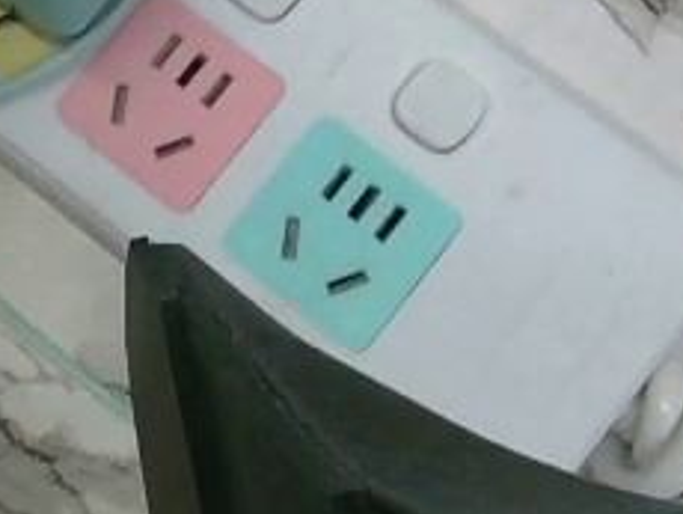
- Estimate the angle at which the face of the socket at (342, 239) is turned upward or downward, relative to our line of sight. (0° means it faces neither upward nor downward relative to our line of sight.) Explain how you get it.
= Normal (right, down, forward): [0.19, -0.03, -0.98]
Result: up by 3 deg
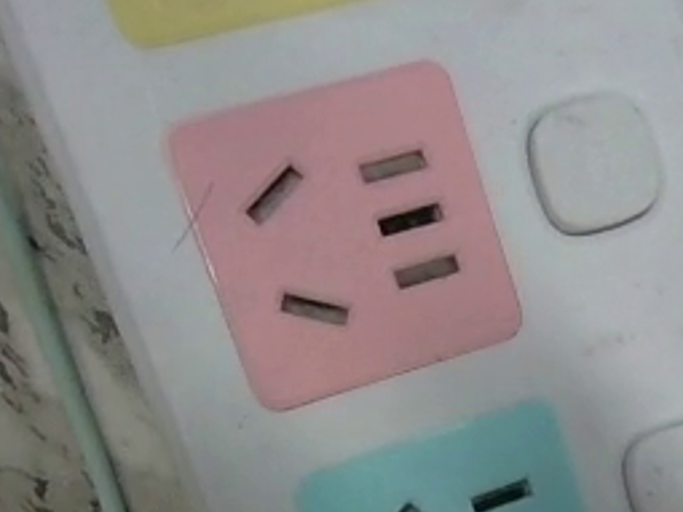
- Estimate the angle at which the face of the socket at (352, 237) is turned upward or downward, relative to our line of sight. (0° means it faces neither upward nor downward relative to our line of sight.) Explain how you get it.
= Normal (right, down, forward): [0.06, -0.11, -0.99]
Result: up by 7 deg
